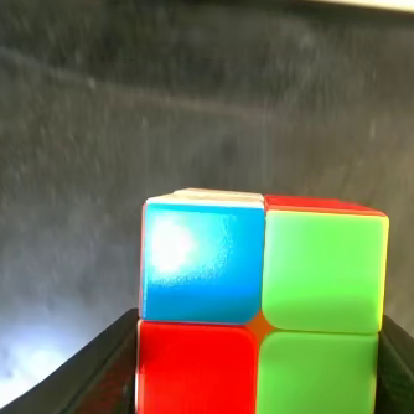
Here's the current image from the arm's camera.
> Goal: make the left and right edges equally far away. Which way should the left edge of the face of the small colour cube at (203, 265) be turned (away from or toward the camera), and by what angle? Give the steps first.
Normal (right, down, forward): (-0.11, 0.00, -0.99)
Result: turn it 7° toward the camera
